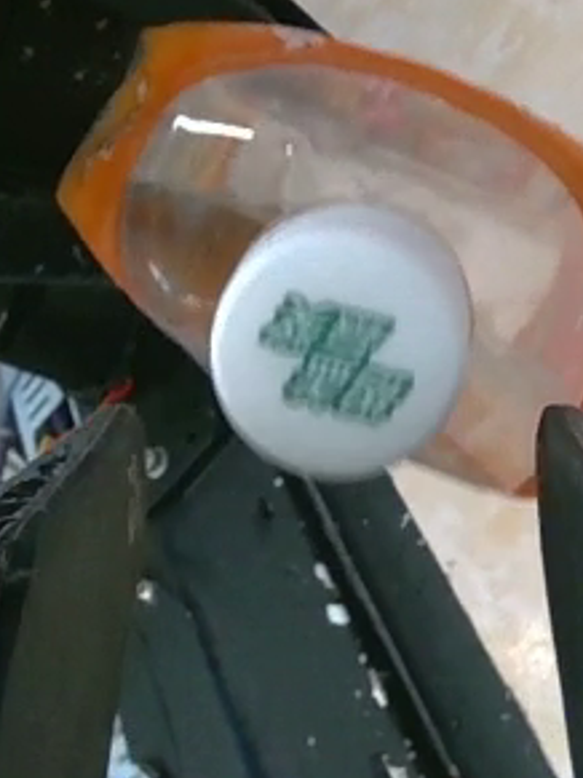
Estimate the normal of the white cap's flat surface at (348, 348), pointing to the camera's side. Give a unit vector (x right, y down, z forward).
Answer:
[-0.04, 0.20, -0.98]
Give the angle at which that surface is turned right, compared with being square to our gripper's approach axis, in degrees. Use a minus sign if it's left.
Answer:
1
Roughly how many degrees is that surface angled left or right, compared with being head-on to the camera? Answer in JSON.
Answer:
{"direction": "none", "degrees": 0}
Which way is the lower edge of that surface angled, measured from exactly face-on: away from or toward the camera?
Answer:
Away
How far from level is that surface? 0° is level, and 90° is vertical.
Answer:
52°
